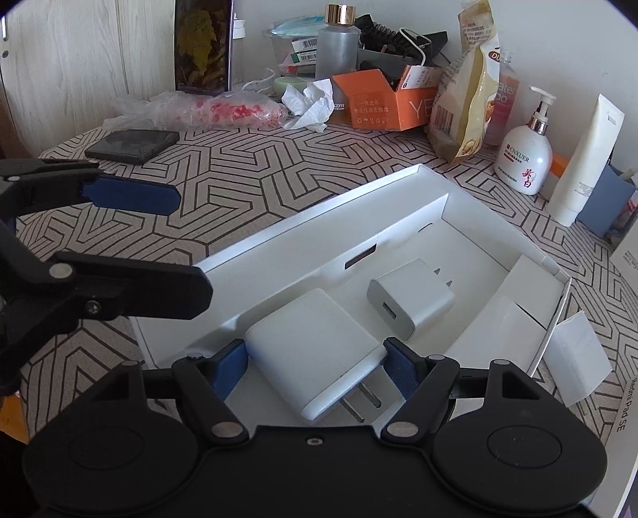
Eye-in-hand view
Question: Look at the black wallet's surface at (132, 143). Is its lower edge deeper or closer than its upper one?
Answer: Closer

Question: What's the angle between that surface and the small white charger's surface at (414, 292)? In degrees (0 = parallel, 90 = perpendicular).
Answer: 1°

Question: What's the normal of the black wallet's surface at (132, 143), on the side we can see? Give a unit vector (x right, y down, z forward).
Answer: (0.07, -0.67, -0.74)

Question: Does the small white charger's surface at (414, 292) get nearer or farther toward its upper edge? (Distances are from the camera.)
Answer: Farther

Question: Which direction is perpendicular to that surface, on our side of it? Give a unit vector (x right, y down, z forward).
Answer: (0.06, -0.68, -0.73)

